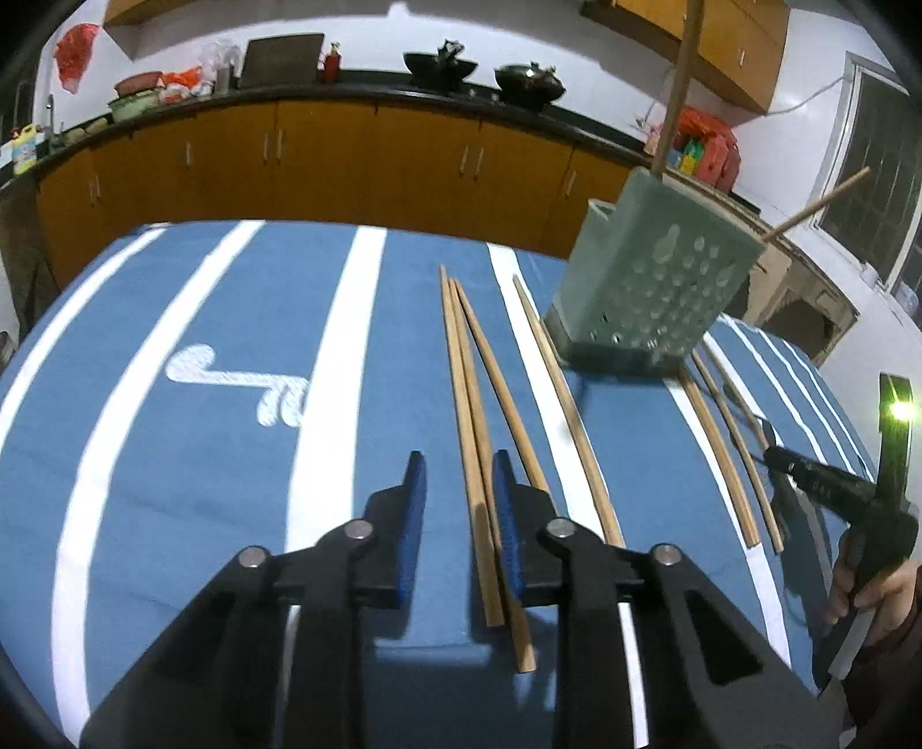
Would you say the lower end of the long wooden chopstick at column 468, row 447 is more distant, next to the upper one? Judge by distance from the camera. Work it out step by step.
Ends: lower column 496, row 626; upper column 441, row 266
Axis, upper to lower (right, down, forward): (0.12, 0.73, -0.67)
Result: No

